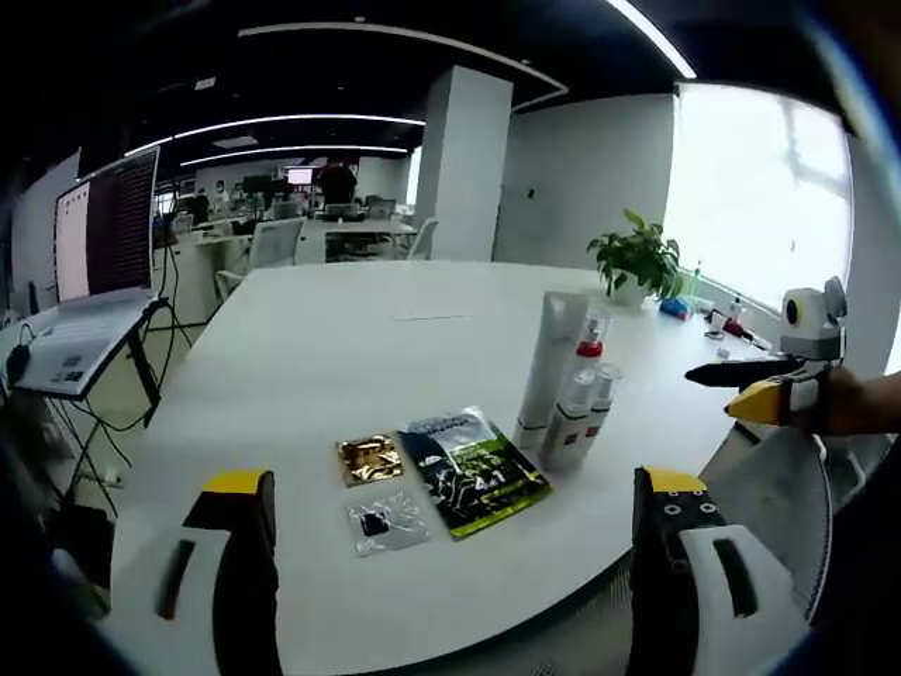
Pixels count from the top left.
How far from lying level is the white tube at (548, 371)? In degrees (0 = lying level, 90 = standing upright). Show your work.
Ends: upper (569, 291); lower (523, 449)
Axis, lower to upper (right, down, forward): (0.10, -0.90, -0.41)
Up: (0.10, -0.90, -0.43)
Result: 89 deg.
